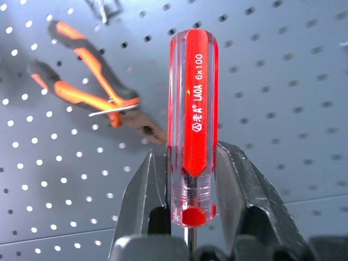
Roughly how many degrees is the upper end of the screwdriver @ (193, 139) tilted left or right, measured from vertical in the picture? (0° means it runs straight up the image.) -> 2 degrees right.
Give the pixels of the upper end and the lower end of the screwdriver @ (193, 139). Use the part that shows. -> (197, 29) and (188, 252)
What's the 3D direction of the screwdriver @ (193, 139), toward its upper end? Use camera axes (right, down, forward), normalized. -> (0.04, -1.00, 0.01)
